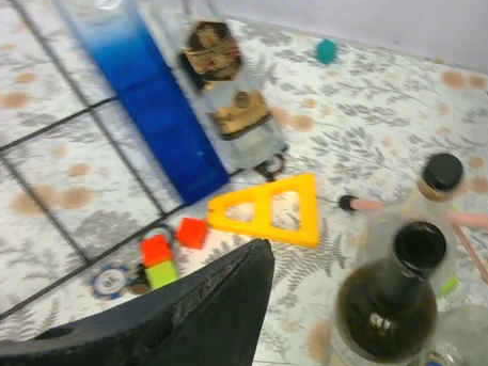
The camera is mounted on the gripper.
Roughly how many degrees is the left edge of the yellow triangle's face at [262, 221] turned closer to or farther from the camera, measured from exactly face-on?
4 degrees farther from the camera.
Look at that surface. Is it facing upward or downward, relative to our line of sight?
Upward.
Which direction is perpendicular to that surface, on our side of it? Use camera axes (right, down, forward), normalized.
[-0.09, -0.53, -0.84]
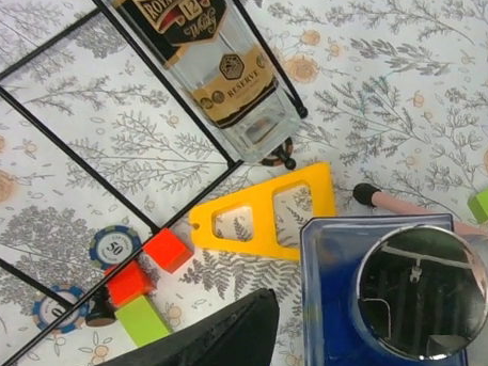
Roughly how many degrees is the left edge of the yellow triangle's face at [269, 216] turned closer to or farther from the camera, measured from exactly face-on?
4 degrees farther from the camera.
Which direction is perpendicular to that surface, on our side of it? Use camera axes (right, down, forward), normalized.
[-0.12, -0.33, -0.94]
